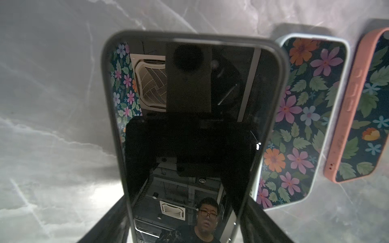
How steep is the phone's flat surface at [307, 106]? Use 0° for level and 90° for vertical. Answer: 14 degrees
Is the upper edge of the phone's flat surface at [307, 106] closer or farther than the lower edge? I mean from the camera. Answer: closer
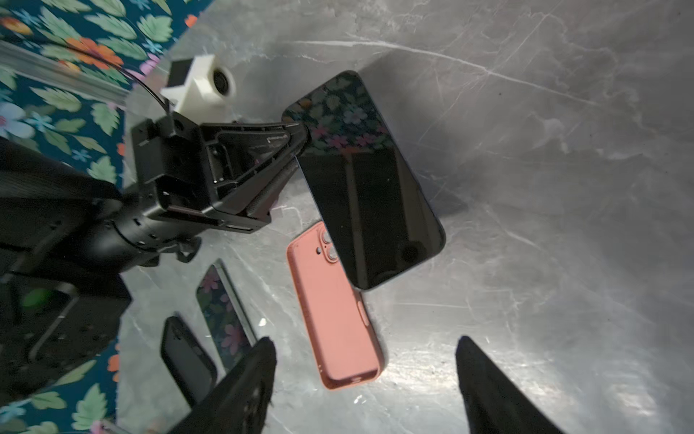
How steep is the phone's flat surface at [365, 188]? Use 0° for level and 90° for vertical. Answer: 23 degrees
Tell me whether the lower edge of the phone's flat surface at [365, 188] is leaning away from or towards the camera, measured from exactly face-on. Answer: towards the camera
